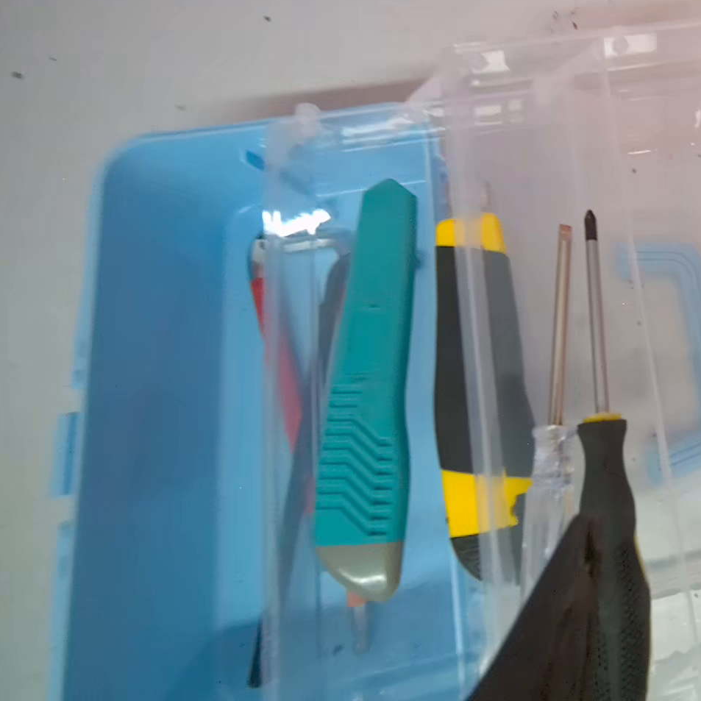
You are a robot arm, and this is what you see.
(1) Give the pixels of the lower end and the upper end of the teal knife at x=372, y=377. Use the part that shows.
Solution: x=350, y=609 and x=390, y=179
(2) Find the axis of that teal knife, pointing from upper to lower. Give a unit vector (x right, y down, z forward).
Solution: (-0.06, 0.99, -0.14)
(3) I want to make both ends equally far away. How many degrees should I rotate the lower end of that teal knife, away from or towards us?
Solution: Turn it away from us by 6 degrees.
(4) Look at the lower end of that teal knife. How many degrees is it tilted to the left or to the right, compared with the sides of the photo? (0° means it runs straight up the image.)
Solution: Left by 5 degrees.
